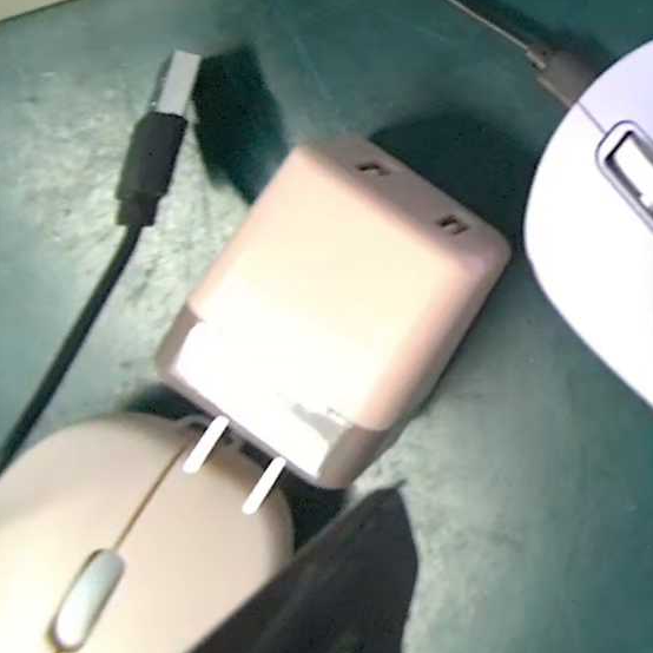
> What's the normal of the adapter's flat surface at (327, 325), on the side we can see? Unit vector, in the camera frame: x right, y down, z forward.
[-0.34, 0.17, -0.93]
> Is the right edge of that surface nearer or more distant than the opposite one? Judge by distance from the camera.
nearer
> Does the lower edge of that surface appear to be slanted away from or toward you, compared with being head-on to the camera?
away
